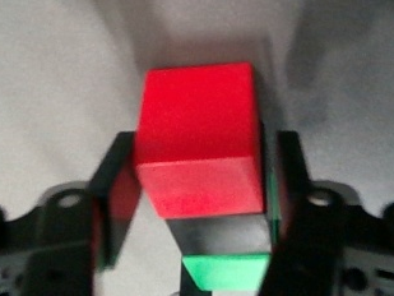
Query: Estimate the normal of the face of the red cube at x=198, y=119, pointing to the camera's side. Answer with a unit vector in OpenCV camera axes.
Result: (-0.20, -0.41, -0.89)
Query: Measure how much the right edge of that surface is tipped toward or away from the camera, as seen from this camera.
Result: toward by 13°
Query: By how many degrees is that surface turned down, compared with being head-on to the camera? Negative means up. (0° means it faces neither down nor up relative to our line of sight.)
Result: -28
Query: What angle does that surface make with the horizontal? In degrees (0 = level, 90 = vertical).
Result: 80°
